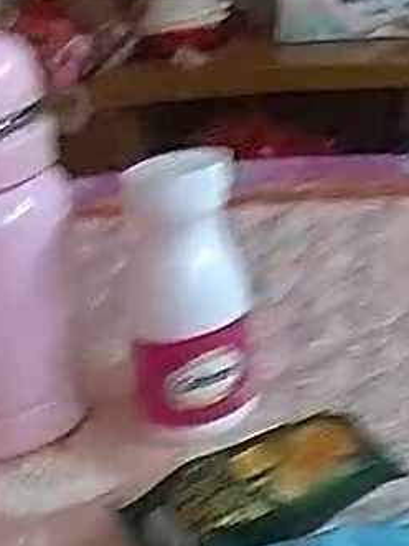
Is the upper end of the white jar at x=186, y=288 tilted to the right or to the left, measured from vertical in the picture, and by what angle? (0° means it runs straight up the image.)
Left by 5°.
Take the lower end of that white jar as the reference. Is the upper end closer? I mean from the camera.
Yes.
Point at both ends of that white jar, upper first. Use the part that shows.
x=177, y=150 and x=202, y=426
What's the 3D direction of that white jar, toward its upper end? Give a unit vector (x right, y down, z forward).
(-0.13, -0.97, -0.20)
